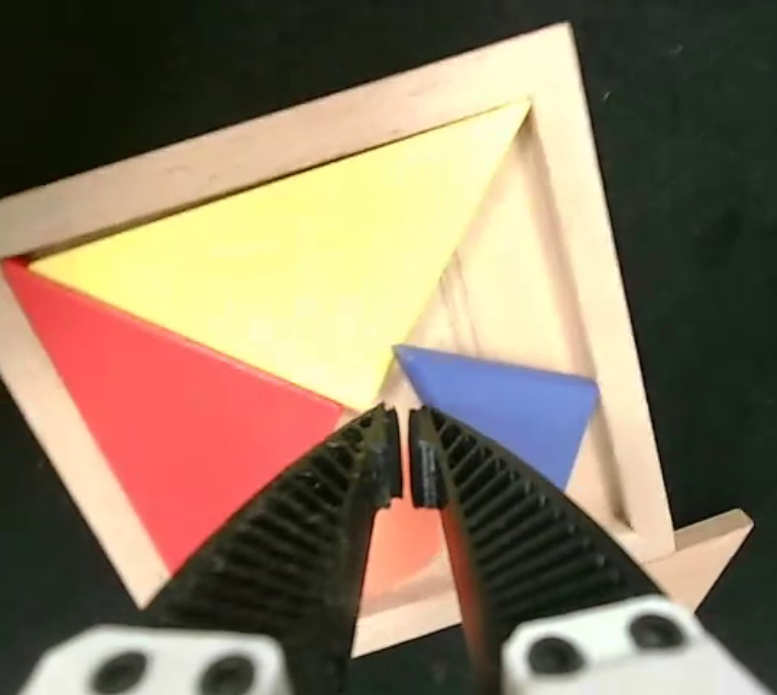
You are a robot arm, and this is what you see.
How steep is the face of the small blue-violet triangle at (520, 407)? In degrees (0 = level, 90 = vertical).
1 degree

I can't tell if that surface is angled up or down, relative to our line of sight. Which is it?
down

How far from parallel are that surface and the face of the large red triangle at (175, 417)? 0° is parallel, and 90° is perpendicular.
2 degrees

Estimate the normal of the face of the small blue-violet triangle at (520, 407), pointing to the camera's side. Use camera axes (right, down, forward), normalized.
x=0.03, y=0.35, z=-0.94

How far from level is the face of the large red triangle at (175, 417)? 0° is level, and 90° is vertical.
1 degree

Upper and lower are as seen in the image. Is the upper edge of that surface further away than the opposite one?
no

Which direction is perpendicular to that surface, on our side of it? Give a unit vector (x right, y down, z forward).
x=0.01, y=0.32, z=-0.95

